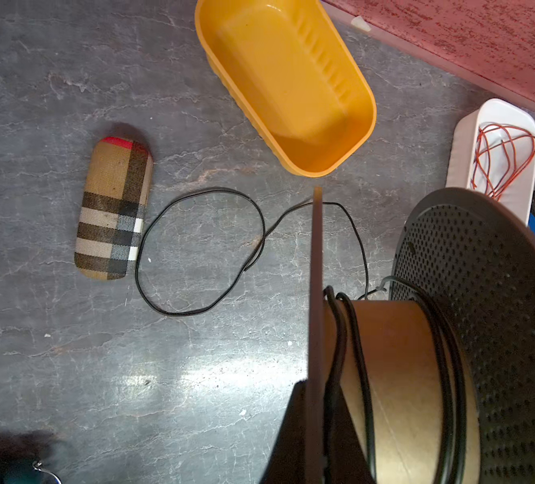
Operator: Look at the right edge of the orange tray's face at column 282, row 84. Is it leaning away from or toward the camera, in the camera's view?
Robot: away
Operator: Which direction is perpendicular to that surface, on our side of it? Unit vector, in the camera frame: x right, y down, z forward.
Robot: x=0.18, y=0.07, z=-0.98
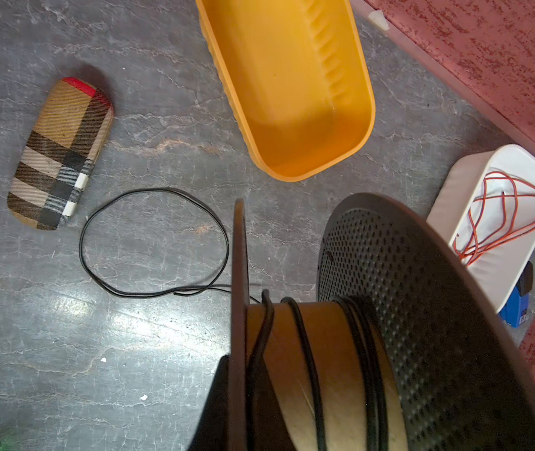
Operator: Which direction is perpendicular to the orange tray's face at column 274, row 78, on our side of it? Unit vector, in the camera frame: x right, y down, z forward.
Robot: x=0.33, y=0.17, z=-0.93
